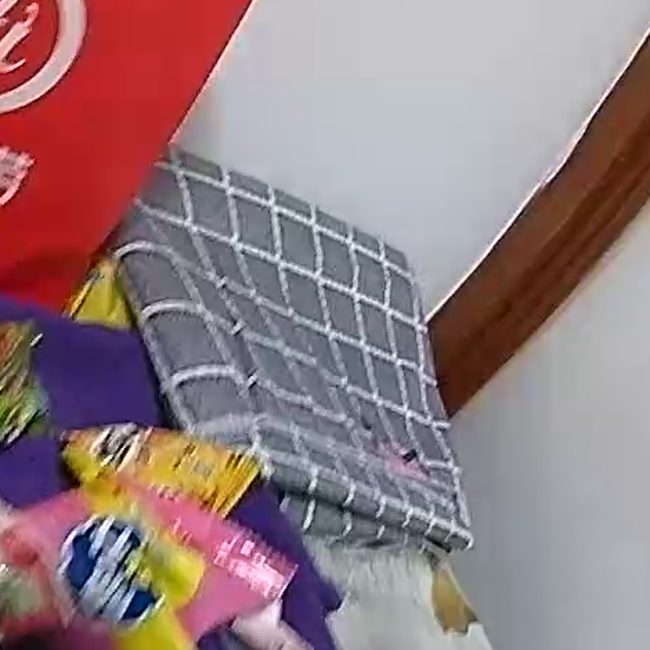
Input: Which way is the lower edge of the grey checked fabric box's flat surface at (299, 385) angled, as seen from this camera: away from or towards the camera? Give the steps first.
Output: Normal (right, down, forward): [0.76, -0.59, -0.29]
Result: Towards.
